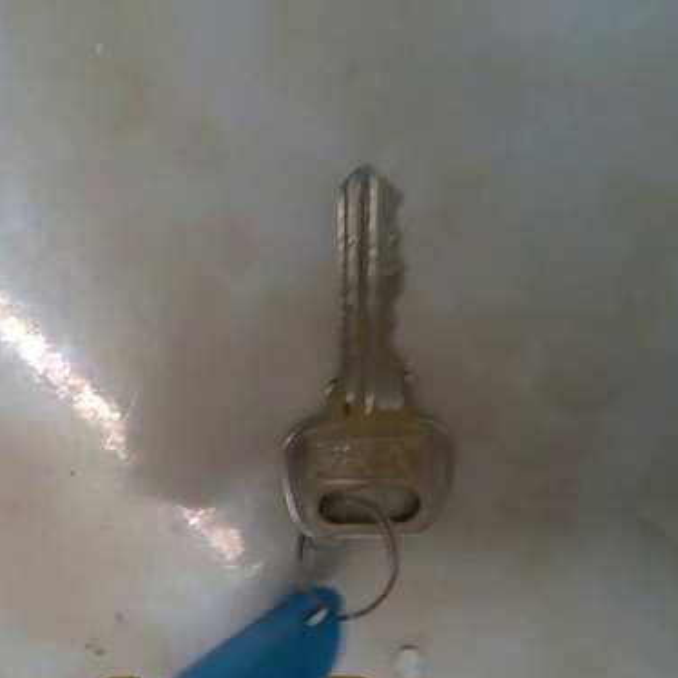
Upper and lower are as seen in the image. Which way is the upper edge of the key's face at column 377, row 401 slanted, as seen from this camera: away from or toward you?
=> Toward
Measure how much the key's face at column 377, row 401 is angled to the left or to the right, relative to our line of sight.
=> 8 degrees right
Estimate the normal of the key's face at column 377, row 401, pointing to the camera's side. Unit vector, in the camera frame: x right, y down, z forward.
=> [0.08, 0.26, -0.96]
